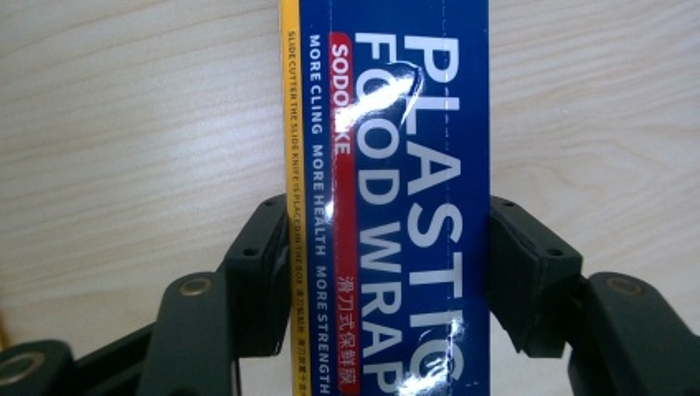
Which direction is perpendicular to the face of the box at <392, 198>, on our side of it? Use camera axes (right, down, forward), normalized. [0.10, 0.04, -0.99]
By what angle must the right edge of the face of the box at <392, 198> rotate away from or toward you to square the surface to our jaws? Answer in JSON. {"turn": "toward", "degrees": 6}
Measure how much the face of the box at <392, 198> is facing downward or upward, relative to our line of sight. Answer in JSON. {"direction": "down", "degrees": 3}
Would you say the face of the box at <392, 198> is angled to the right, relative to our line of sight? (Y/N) Y
